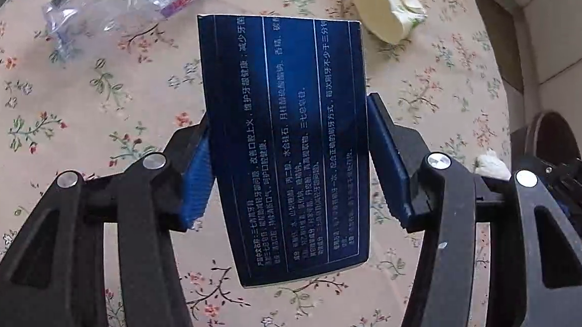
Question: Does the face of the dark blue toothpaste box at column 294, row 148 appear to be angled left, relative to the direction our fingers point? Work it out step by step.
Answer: Normal (right, down, forward): [0.30, 0.30, -0.90]
Fingers: [0.01, -0.65, 0.76]
Result: No

